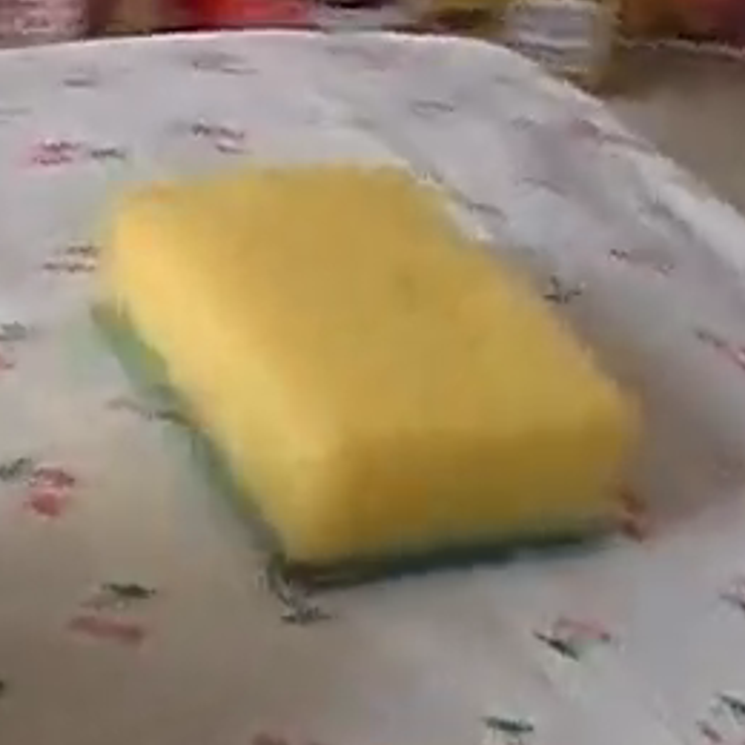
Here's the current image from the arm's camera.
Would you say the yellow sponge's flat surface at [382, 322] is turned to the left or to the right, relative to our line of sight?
right
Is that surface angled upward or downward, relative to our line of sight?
up
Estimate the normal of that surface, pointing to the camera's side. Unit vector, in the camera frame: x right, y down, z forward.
[0.20, -0.81, -0.55]
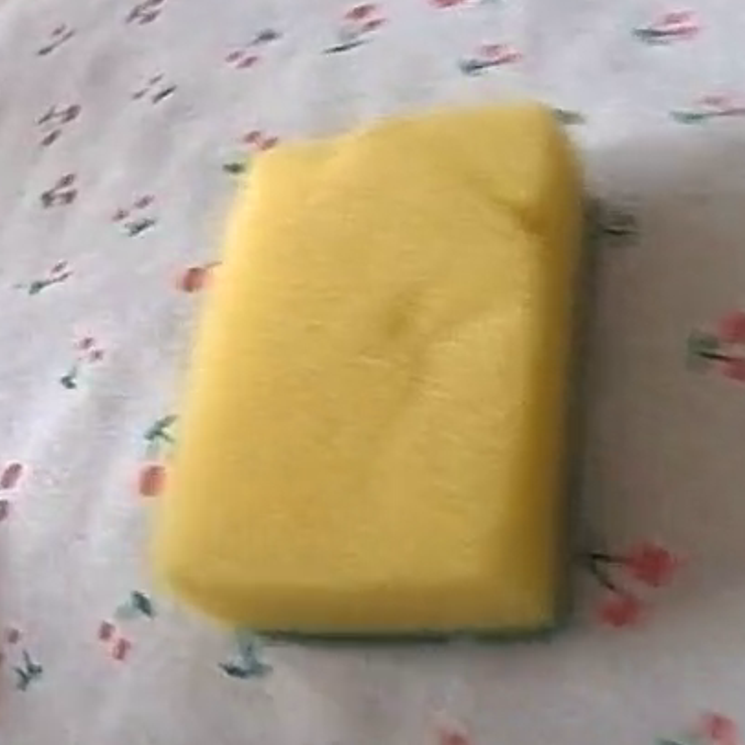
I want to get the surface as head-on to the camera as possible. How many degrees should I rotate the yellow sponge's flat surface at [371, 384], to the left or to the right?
turn it 26 deg right
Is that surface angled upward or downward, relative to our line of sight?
up
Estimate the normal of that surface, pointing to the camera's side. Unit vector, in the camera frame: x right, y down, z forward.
[-0.39, -0.47, -0.79]
